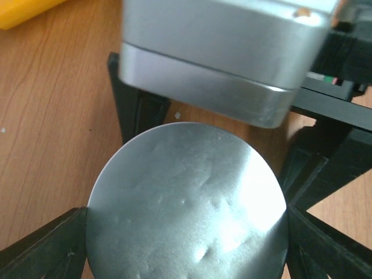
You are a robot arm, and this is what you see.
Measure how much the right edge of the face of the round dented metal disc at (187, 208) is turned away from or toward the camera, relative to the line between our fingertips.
Toward the camera by 3 deg.
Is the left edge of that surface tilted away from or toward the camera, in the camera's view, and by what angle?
Away from the camera by 3 deg.
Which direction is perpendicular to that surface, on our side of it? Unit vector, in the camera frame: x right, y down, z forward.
x=-0.05, y=-0.30, z=-0.95
